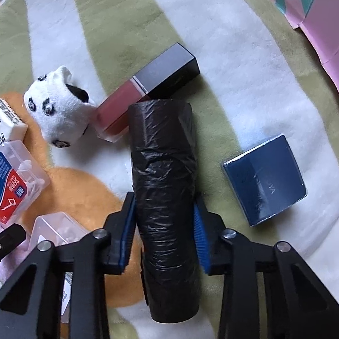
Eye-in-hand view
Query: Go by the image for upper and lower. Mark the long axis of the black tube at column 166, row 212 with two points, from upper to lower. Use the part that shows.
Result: column 157, row 99 and column 174, row 322
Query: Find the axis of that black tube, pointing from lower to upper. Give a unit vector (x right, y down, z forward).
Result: (-0.08, -1.00, -0.04)
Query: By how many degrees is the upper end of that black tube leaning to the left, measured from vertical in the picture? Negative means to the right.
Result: 4
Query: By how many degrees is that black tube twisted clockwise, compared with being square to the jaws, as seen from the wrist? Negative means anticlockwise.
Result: -5
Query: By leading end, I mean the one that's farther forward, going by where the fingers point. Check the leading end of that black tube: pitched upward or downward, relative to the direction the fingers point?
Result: up
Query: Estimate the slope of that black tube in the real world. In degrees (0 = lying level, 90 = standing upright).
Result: 1°
